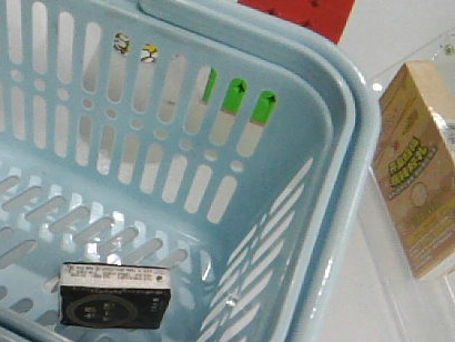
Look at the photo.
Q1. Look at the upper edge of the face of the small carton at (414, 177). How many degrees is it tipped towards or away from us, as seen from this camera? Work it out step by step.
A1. Normal (right, down, forward): x=-0.94, y=-0.01, z=-0.33
Result: Away from us by 2 degrees.

